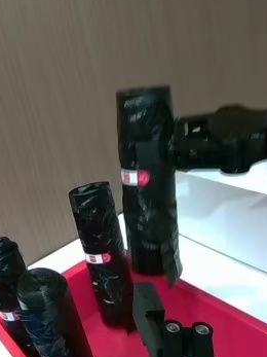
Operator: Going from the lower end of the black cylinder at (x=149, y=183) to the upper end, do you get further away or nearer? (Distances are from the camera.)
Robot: Nearer
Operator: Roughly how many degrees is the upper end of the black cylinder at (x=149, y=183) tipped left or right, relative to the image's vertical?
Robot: Left by 3 degrees
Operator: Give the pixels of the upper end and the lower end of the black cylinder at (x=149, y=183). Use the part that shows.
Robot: (x=144, y=87) and (x=154, y=282)
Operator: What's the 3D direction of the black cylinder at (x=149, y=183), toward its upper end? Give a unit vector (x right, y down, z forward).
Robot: [-0.06, -0.97, -0.22]
